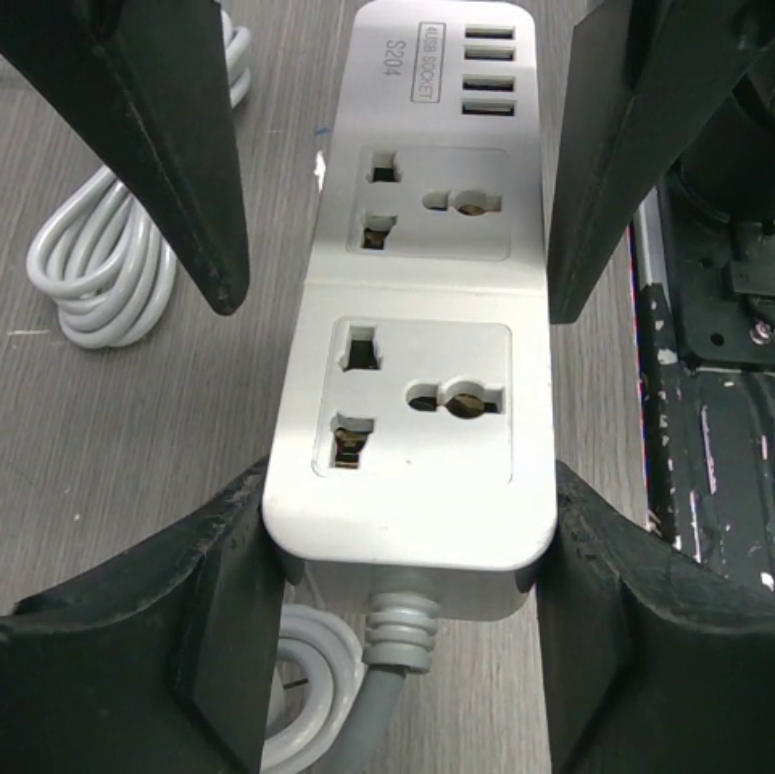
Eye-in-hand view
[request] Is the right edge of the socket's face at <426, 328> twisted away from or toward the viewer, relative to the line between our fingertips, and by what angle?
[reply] Away by 1 degree
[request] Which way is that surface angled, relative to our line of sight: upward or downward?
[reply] Up
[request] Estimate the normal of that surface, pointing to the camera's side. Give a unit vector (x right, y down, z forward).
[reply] (-0.03, -0.53, -0.85)
